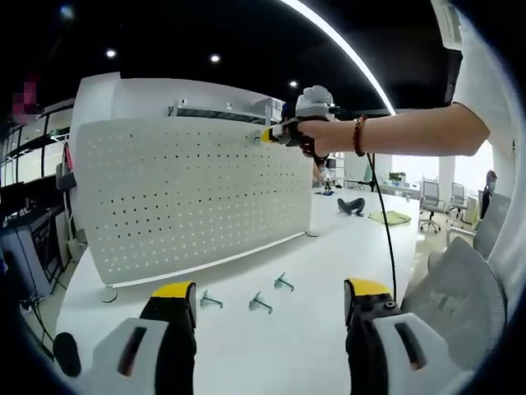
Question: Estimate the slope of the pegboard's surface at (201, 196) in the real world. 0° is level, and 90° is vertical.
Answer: 90 degrees

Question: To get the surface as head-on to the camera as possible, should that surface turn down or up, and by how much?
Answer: Turn it 9 degrees up

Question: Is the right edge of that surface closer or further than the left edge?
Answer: Further

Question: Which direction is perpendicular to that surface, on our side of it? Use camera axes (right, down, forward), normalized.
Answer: x=0.62, y=0.15, z=-0.77

